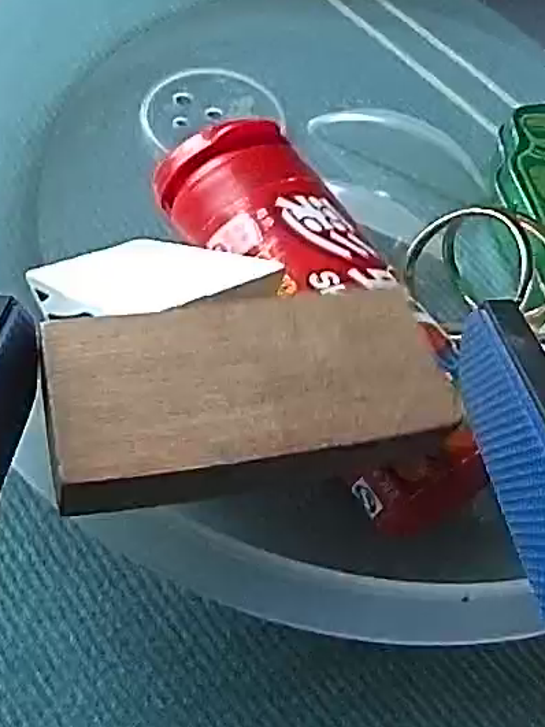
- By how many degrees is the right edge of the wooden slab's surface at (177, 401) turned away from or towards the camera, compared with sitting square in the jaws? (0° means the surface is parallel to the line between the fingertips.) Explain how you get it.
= Normal (right, down, forward): x=0.06, y=-0.45, z=-0.89
Line between the fingertips: x=1.00, y=0.00, z=0.05
Result: 1 deg away from the camera
